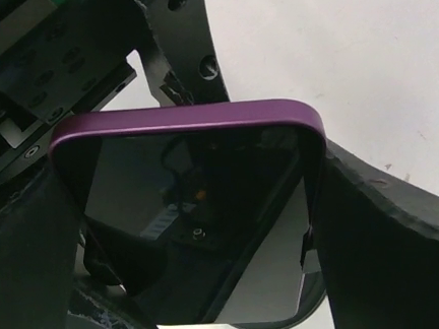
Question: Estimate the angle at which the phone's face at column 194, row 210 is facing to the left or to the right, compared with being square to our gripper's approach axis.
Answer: To the left by 2 degrees

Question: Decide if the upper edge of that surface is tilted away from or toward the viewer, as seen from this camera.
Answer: Toward the viewer

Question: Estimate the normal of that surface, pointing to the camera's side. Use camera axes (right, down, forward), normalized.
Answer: [0.02, 0.70, -0.71]

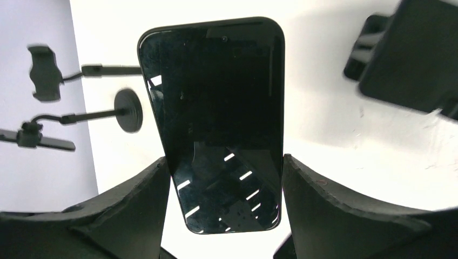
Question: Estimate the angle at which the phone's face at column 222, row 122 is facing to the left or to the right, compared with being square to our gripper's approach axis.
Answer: To the left by 2 degrees

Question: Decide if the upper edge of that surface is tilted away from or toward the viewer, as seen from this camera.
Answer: Toward the viewer

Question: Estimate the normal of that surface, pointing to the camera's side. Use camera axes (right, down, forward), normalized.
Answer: [-0.04, 0.42, -0.91]

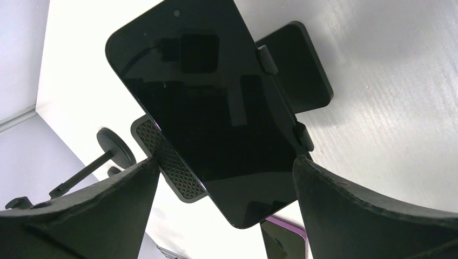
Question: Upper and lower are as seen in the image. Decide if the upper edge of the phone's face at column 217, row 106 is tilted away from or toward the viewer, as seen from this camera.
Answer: Toward the viewer

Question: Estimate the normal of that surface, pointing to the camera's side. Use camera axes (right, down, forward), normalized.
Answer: [0.10, 0.31, -0.94]

